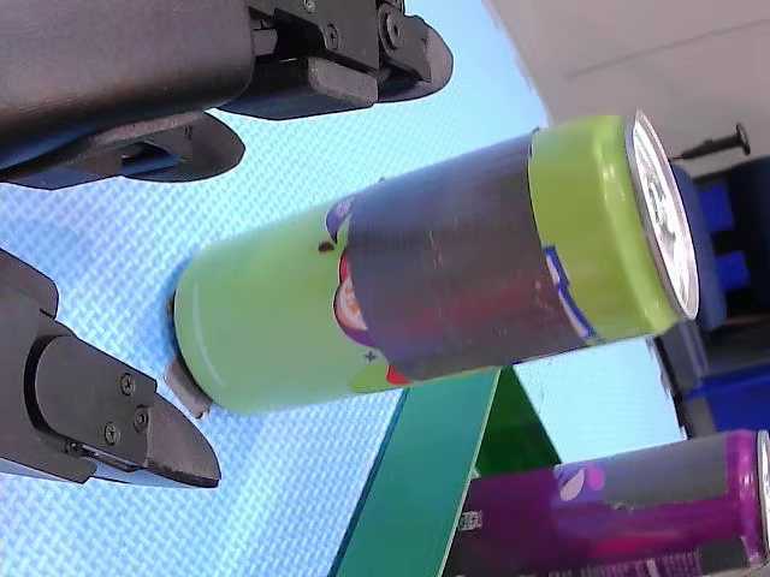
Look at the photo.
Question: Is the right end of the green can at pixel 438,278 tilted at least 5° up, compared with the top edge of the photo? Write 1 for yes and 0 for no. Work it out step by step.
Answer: Ends: right 684,211; left 180,350
Result: 1

